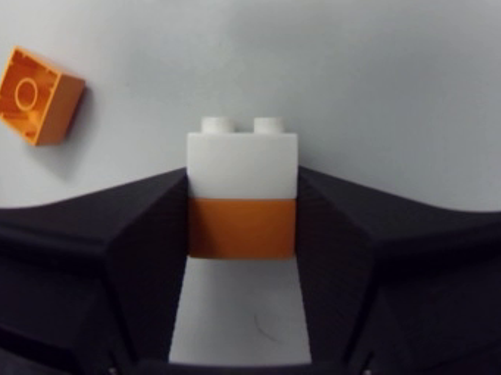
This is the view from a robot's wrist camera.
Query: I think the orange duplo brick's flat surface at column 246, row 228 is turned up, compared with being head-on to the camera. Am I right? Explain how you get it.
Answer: Normal (right, down, forward): [0.01, 0.19, -0.98]
Result: No
